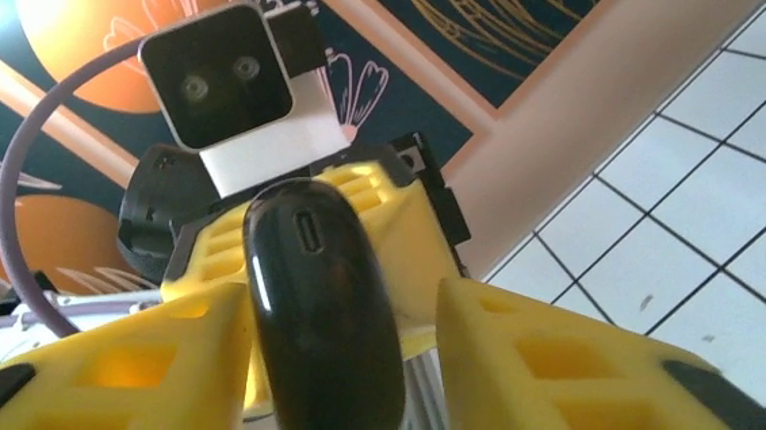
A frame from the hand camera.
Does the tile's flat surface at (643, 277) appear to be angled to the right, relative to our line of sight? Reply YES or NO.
NO

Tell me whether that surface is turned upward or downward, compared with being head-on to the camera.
Up

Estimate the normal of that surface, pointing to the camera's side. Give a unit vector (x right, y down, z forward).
x=-0.72, y=-0.56, z=-0.41

